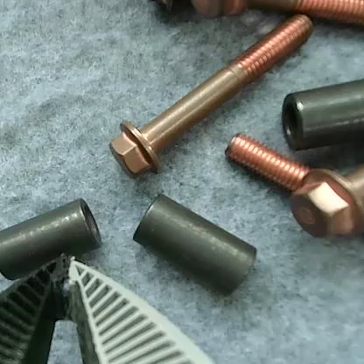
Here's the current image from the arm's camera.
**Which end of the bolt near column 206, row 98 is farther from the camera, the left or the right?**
the right end

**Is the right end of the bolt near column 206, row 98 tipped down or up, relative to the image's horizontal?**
up

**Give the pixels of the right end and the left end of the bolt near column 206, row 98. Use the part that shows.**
column 310, row 19 and column 120, row 163

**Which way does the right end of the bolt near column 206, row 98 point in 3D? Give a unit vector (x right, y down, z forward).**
[0.76, -0.60, 0.26]

